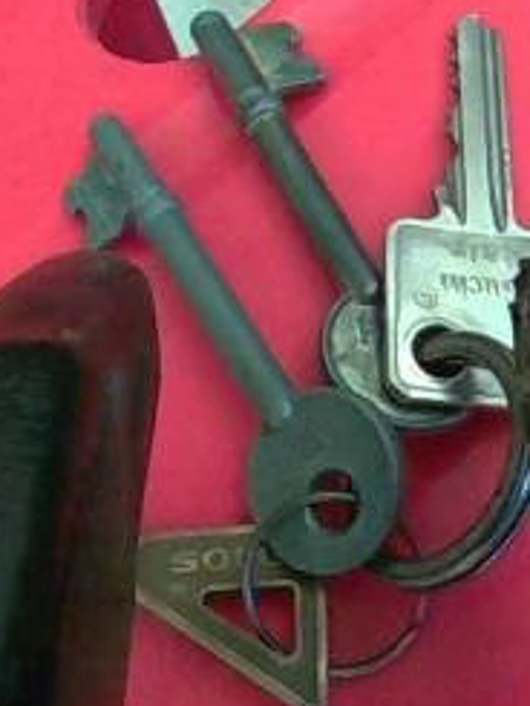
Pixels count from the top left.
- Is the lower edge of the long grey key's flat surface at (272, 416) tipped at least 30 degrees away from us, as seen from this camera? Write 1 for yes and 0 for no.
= 0
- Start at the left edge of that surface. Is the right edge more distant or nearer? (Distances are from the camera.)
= Nearer
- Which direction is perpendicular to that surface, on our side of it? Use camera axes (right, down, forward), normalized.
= (-0.33, -0.32, -0.89)
